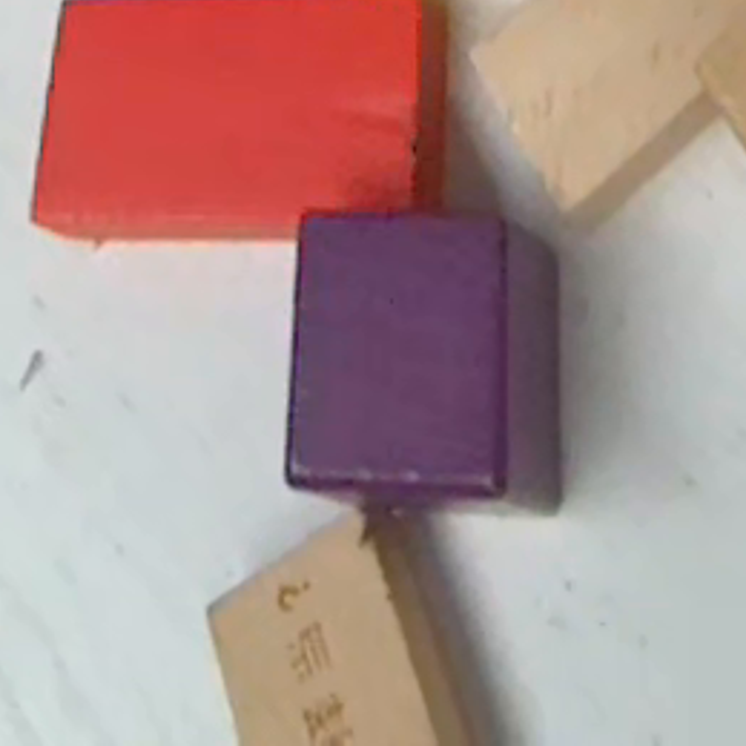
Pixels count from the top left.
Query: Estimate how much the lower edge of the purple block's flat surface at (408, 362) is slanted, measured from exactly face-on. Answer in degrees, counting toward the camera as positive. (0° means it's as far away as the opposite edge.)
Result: 1
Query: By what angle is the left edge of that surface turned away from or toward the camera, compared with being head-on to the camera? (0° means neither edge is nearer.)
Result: 18° away
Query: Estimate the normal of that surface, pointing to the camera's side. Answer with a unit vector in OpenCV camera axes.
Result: (-0.32, -0.02, -0.95)
